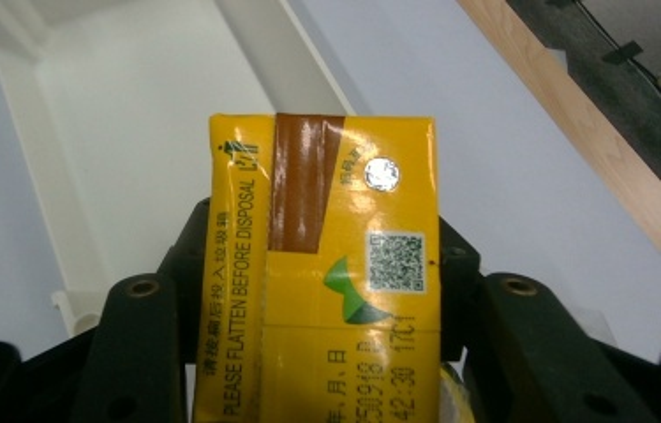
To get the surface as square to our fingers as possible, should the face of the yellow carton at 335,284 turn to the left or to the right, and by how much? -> Turn it right by 2°.
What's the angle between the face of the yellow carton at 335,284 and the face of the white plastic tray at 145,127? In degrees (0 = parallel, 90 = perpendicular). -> 8°.
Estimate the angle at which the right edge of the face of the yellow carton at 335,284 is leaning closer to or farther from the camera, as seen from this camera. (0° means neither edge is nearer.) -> Farther by 6°.
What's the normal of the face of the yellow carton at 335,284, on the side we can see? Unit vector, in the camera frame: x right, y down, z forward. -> (0.09, -0.18, -0.98)
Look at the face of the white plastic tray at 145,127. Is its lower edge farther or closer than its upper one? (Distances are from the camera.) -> Closer.
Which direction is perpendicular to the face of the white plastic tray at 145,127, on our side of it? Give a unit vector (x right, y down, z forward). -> (0.17, -0.29, -0.94)
